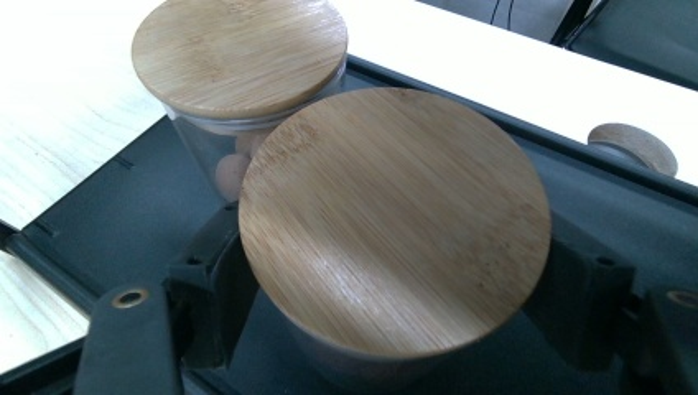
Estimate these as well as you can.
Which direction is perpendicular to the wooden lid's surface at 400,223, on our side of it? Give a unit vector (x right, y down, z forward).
(0.01, -0.52, -0.85)
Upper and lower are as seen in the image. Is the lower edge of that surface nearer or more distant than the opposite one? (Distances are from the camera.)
nearer
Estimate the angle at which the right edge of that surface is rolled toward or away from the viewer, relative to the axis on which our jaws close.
0 deg
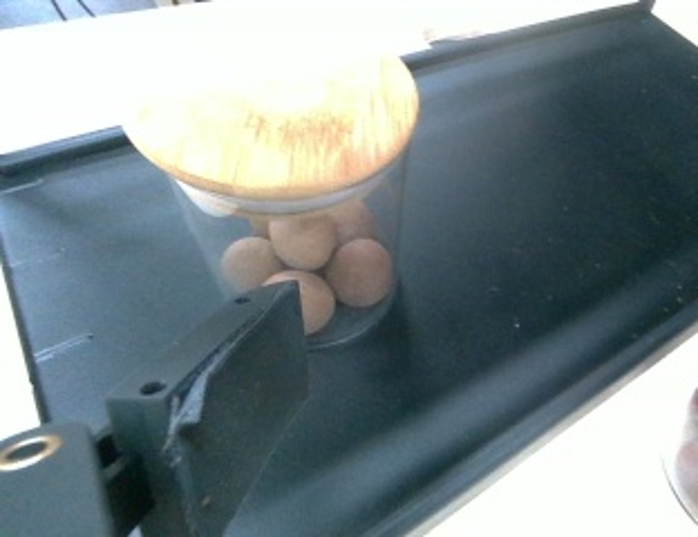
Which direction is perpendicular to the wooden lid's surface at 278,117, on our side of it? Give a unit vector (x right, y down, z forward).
(-0.02, -0.55, -0.83)
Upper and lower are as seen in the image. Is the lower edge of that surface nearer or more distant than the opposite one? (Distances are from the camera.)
nearer
